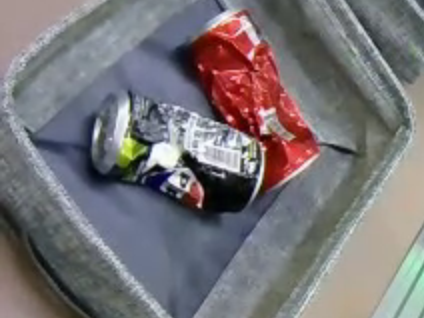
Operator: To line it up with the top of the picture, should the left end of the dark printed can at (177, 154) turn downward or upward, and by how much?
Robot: Turn it 22° down.
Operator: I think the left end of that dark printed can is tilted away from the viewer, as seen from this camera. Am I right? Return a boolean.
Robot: False
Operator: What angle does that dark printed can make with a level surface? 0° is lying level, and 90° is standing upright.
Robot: 8°.
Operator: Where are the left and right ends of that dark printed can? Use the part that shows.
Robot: (94, 121) and (260, 187)
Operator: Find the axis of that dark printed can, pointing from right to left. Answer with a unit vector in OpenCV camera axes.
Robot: x=-0.89, y=-0.35, z=-0.29
